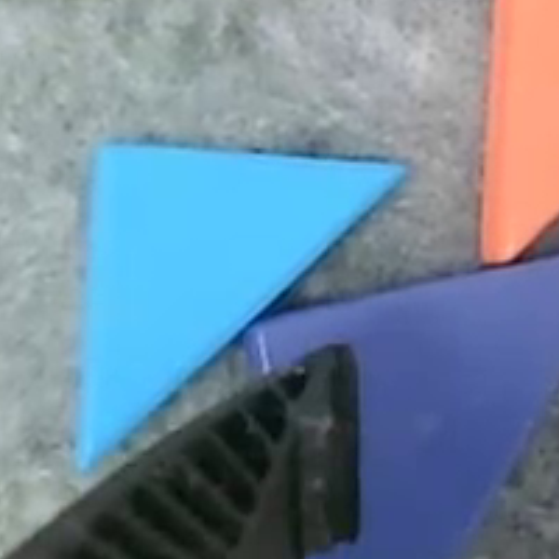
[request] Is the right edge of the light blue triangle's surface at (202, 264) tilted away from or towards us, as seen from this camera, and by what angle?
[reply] away by 4°
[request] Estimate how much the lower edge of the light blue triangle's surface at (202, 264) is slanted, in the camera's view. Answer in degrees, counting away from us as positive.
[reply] 2
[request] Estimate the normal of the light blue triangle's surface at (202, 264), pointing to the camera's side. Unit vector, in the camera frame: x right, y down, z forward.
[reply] (0.13, 0.04, -0.99)
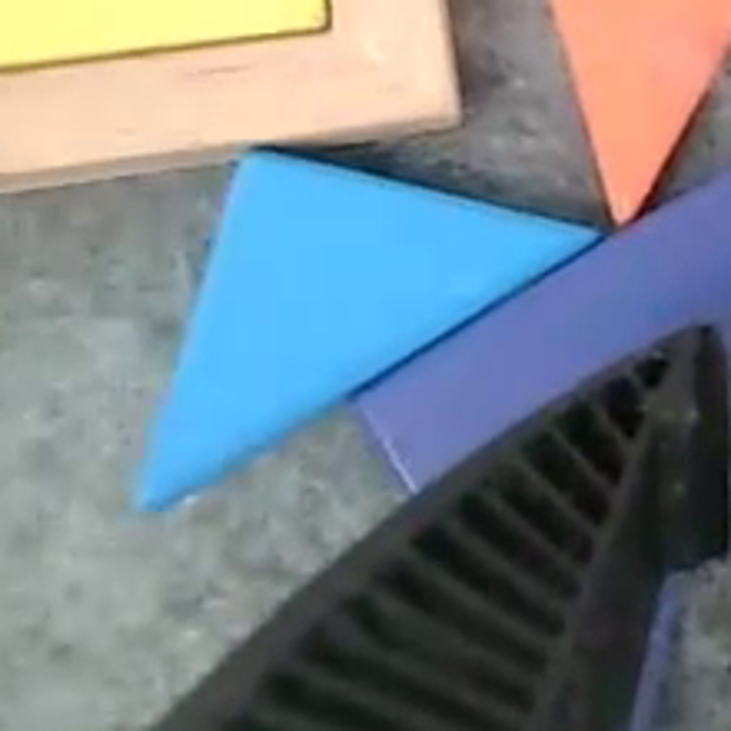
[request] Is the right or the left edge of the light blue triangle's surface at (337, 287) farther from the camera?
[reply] left
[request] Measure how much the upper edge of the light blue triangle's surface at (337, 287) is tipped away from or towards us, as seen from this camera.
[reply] towards by 2°
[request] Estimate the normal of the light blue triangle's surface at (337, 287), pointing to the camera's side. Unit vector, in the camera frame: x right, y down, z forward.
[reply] (-0.19, 0.09, -0.98)
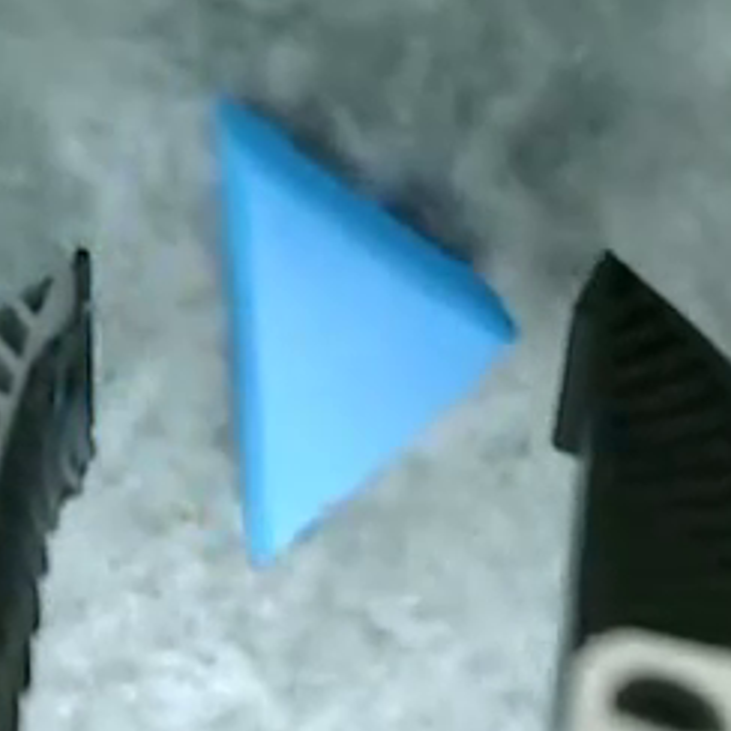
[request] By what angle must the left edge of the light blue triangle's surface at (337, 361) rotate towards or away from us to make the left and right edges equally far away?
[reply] turn it away from us by 7°
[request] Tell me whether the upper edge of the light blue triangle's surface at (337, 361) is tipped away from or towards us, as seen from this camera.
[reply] towards
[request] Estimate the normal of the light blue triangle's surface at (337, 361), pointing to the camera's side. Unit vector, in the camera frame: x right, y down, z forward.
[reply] (0.11, 0.62, -0.78)
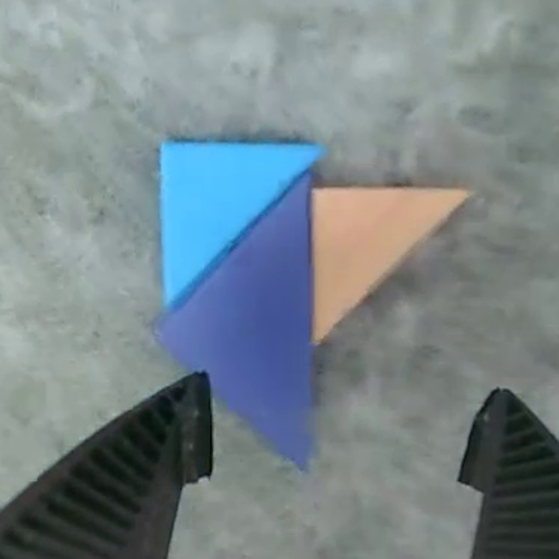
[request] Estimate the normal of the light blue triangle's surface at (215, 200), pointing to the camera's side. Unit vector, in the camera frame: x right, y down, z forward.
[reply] (0.15, 0.21, -0.97)
